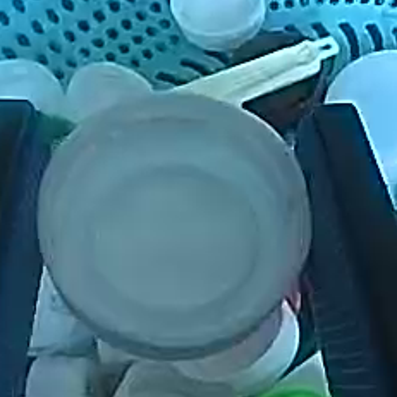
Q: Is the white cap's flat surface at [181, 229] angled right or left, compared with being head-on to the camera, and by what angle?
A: left by 1 deg
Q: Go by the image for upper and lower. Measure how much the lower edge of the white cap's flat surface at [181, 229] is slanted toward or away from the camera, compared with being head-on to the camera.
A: toward the camera by 17 deg
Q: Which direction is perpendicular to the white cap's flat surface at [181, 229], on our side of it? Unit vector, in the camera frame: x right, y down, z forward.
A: (0.00, -0.32, -0.95)
